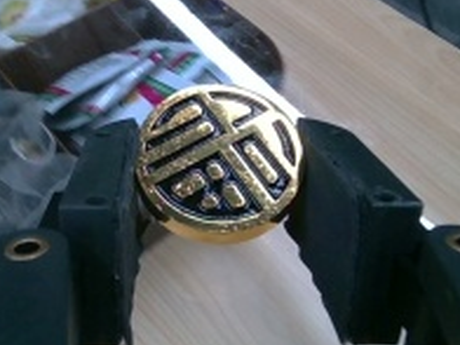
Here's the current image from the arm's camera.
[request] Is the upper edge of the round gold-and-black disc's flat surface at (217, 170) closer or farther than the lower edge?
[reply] Farther
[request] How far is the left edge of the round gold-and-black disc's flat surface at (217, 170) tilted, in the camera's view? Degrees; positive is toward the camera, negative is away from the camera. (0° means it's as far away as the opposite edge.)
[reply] -1
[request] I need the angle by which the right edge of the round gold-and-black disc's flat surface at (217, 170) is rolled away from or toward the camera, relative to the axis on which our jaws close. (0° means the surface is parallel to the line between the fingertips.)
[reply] 6° toward the camera
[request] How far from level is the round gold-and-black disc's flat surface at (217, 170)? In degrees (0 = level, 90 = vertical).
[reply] 7°
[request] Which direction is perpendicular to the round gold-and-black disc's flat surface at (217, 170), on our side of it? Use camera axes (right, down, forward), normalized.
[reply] x=0.01, y=-0.45, z=-0.89
